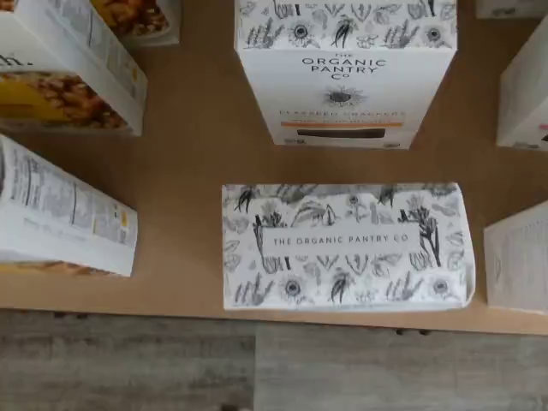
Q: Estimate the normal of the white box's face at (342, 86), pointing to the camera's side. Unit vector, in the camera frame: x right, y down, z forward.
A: x=-0.04, y=0.98, z=-0.19
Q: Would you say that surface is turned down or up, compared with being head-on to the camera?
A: Down
